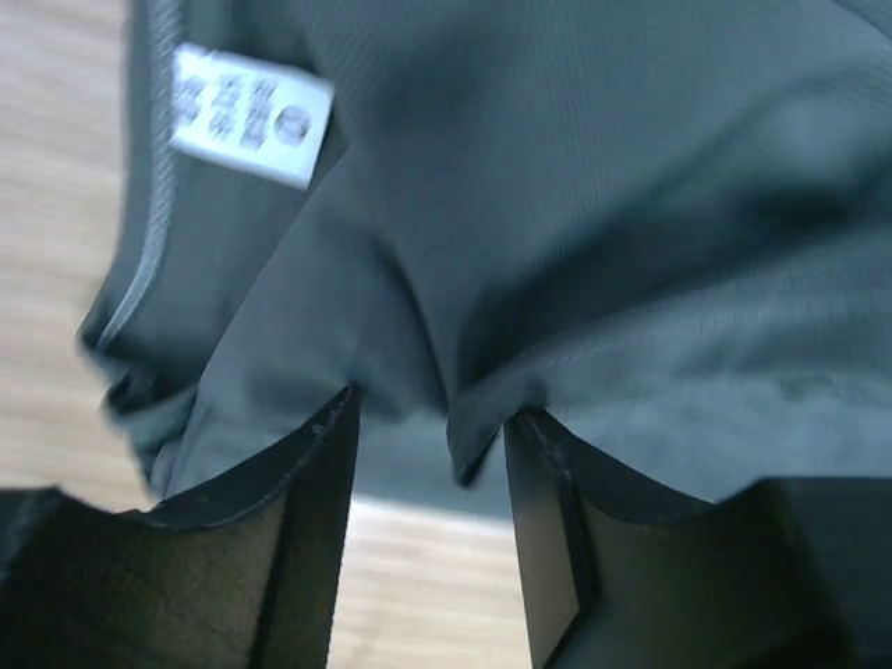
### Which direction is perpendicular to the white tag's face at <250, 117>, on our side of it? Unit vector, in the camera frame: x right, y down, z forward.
[0.02, 0.59, -0.81]

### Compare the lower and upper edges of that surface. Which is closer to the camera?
upper

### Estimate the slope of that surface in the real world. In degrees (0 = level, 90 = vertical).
0°

